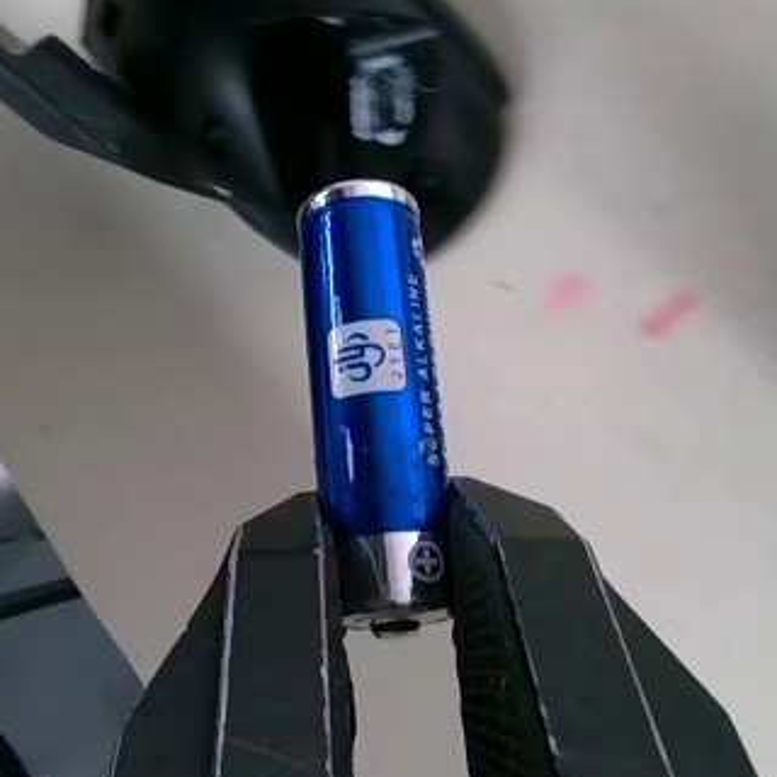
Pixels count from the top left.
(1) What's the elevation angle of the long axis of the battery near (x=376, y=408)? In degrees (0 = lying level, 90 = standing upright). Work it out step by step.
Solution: Ends: lower (x=395, y=632); upper (x=356, y=180)
Axis, upper to lower (right, down, forward): (0.09, 0.93, -0.36)
Up: (-0.33, -0.10, -0.94)
Result: 13°
